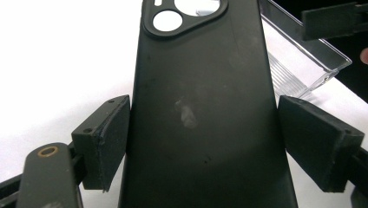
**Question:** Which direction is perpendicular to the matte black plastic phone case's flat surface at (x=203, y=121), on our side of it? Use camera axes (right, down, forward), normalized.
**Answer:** [-0.05, -0.31, -0.95]

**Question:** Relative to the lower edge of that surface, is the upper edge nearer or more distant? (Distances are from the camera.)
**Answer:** more distant

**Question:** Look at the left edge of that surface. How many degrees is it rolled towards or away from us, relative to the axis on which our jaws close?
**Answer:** away by 3°

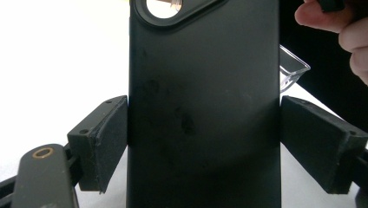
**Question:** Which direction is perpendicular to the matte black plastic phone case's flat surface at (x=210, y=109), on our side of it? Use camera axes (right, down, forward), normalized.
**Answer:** [-0.01, -0.09, -1.00]

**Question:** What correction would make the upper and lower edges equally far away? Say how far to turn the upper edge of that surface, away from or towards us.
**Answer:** turn it towards us by 4°

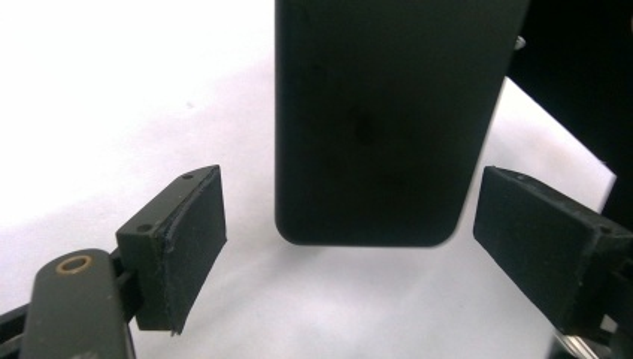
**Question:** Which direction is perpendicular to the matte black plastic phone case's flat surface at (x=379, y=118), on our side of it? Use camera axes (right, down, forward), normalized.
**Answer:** [0.06, 0.42, -0.91]

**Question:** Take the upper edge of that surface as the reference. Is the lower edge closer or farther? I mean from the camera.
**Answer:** farther

